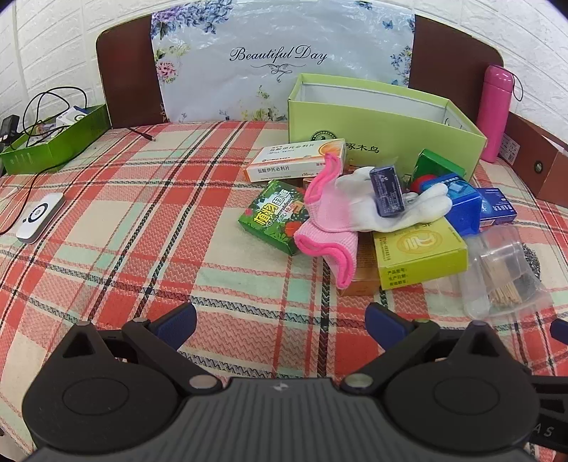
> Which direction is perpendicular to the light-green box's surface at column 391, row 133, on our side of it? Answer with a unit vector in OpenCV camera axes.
[-0.16, 0.74, -0.66]
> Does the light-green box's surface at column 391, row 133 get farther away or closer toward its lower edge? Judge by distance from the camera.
Farther away.
